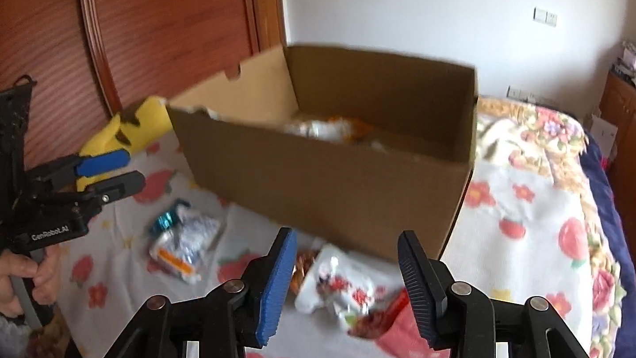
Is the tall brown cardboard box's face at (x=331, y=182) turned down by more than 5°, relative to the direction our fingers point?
yes
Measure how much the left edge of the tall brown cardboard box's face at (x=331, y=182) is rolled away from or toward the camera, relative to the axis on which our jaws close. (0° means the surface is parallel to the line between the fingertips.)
away from the camera by 23°
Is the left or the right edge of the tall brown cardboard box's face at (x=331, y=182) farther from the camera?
the left edge
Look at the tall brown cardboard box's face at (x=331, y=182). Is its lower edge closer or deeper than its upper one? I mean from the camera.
deeper
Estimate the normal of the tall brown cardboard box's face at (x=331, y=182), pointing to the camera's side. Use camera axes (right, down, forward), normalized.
x=-0.47, y=0.63, z=-0.62
